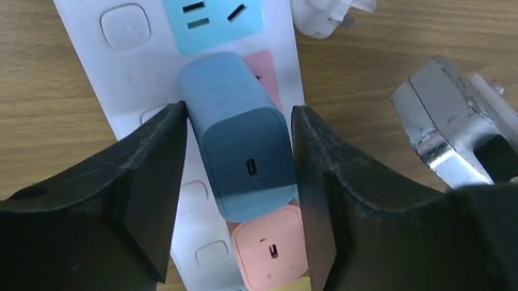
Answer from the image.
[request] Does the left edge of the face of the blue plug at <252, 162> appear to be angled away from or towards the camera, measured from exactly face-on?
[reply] towards the camera
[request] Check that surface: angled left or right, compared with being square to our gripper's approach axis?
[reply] right
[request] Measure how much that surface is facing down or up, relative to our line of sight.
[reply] down by 32°
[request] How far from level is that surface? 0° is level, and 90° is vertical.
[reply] 8°
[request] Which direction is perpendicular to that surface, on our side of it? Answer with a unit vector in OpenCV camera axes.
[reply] [0.29, 0.48, -0.83]
